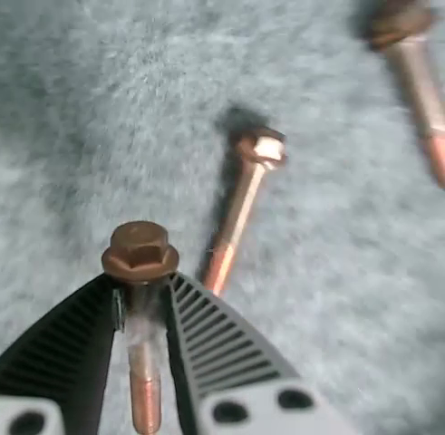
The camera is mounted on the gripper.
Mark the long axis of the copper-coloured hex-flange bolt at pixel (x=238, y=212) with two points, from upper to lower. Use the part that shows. (x=266, y=128) and (x=210, y=293)
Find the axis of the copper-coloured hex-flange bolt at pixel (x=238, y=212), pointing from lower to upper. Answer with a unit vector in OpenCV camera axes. (0.27, -0.84, -0.47)
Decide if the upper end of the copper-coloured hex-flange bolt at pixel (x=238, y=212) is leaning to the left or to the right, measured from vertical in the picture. To the right.
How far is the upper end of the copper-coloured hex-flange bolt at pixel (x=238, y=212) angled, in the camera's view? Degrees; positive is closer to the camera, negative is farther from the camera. 28
